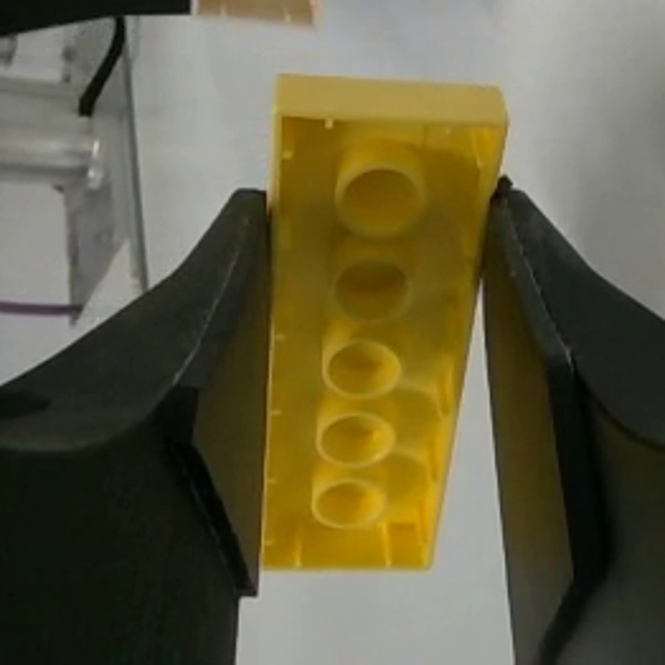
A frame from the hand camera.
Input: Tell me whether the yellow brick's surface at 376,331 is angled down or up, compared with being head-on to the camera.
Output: down
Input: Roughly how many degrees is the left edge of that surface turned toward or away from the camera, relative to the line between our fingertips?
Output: toward by 3 deg
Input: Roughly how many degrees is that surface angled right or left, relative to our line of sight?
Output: right by 3 deg
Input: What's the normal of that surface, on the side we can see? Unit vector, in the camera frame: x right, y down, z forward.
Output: [0.01, 0.64, -0.77]
